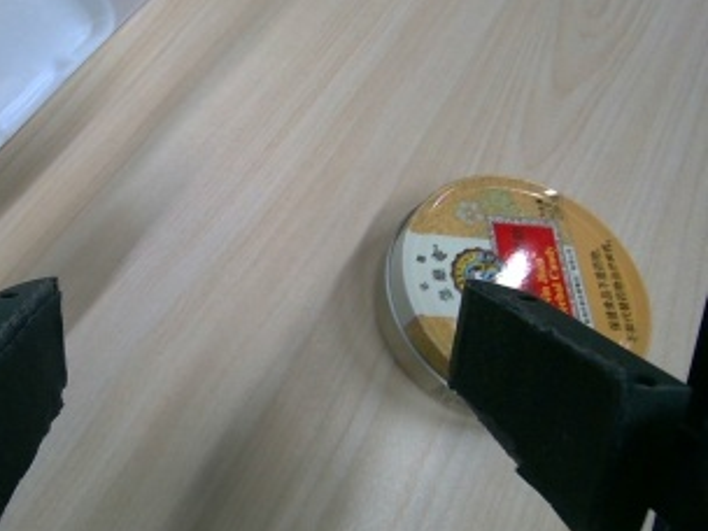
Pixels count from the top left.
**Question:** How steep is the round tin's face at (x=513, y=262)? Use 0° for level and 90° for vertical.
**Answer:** 1°.

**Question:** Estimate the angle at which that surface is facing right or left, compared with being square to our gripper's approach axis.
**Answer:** Right by 5°.

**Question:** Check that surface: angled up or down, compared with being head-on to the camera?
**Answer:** Up.

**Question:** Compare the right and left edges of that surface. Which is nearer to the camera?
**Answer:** Left.

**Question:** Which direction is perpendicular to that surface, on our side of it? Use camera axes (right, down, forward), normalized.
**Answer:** x=0.30, y=-0.41, z=-0.86

